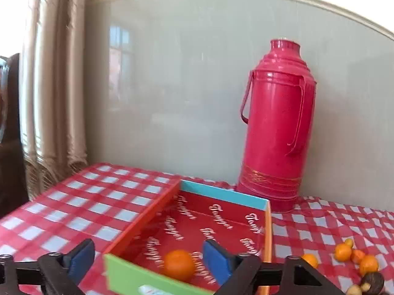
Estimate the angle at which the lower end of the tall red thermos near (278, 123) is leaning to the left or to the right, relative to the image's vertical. Left by 5 degrees.
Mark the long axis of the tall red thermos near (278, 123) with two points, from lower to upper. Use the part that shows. (264, 208) and (280, 38)
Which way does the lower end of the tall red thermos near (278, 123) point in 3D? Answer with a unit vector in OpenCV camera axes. x=-0.06, y=0.98, z=0.21
